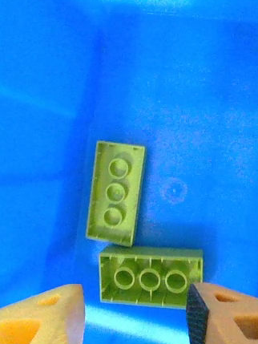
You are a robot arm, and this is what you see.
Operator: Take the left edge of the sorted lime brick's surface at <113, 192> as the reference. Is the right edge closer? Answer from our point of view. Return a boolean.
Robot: True
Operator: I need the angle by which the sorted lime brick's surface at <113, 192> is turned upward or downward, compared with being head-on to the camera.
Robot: Down by 4°
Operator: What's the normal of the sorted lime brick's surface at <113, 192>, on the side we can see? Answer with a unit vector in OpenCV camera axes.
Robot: x=-0.18, y=0.01, z=-0.98
